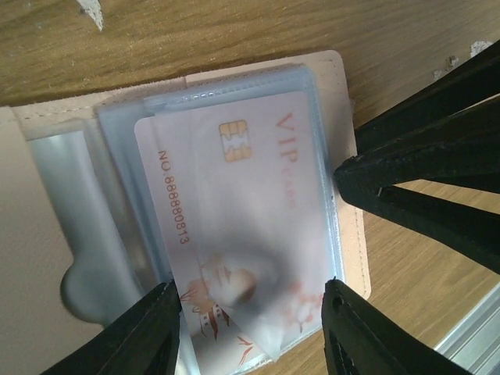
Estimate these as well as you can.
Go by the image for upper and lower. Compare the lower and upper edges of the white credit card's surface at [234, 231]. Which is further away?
the lower edge
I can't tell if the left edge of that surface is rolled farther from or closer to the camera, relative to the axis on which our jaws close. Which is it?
closer to the camera
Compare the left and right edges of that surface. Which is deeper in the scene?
the right edge
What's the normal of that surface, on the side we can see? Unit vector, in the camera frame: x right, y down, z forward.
(0.43, 0.12, -0.90)
